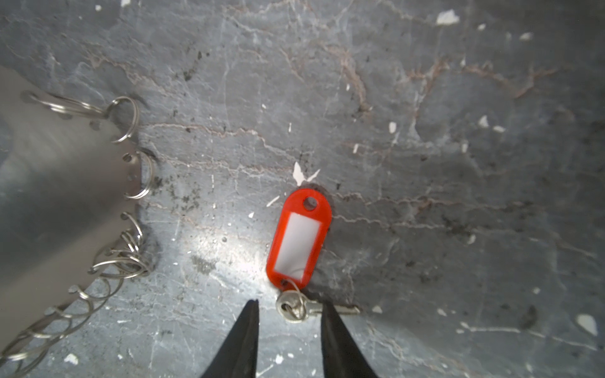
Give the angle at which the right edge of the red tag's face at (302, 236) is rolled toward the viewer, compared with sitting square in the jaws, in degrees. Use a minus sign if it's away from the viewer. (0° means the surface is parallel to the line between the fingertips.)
10
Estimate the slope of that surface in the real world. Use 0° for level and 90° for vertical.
3°.
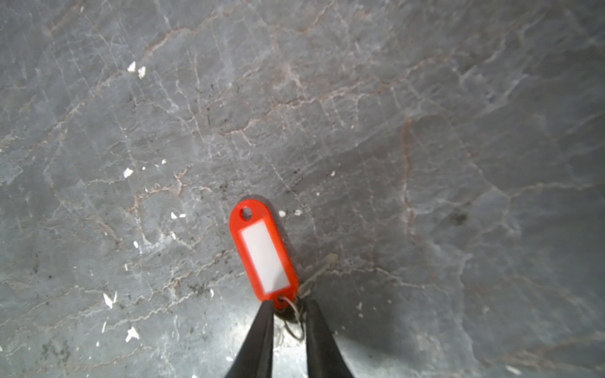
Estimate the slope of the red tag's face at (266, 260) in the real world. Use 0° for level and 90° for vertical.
3°.
